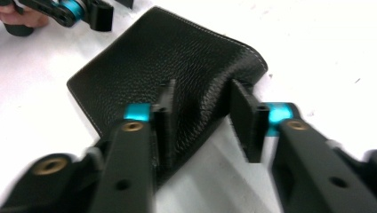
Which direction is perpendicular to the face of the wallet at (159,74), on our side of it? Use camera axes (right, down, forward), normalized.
x=-0.28, y=-0.41, z=-0.87
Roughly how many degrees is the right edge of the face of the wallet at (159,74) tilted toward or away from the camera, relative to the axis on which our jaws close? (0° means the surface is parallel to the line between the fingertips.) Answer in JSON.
{"direction": "toward", "degrees": 17}
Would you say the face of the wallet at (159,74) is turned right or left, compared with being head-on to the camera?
left
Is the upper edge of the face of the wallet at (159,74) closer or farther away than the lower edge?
farther away
